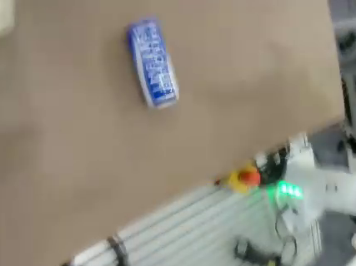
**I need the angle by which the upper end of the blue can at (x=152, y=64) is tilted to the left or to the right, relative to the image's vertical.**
To the left by 17°.

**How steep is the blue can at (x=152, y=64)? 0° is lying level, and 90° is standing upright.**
1°.

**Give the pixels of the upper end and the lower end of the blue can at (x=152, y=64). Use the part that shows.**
(x=139, y=21) and (x=166, y=107)

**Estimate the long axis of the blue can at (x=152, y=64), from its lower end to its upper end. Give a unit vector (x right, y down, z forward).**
x=-0.32, y=-0.93, z=-0.16

